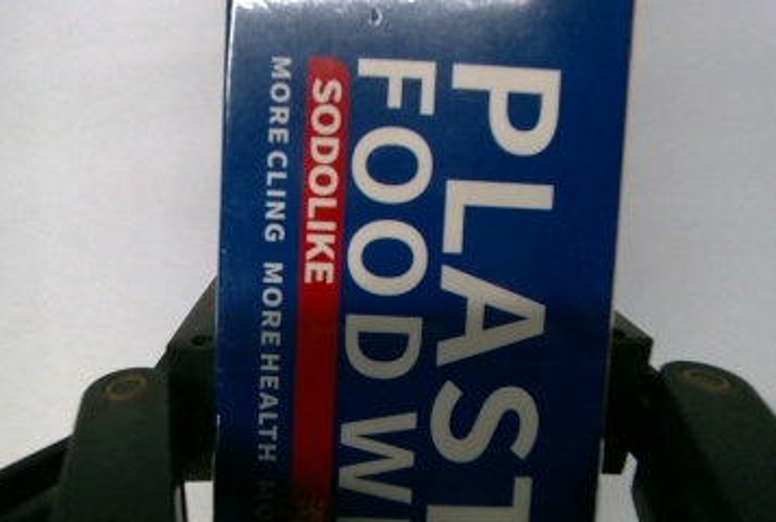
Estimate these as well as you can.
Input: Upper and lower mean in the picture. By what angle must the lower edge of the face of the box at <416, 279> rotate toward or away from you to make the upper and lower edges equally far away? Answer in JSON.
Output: {"turn": "toward", "degrees": 7}
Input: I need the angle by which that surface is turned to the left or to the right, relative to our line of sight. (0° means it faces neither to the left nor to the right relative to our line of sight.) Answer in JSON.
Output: {"direction": "right", "degrees": 8}
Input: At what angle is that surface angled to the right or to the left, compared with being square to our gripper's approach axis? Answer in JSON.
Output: {"direction": "left", "degrees": 1}
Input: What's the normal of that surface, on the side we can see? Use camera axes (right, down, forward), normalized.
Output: [0.08, 0.07, -0.99]
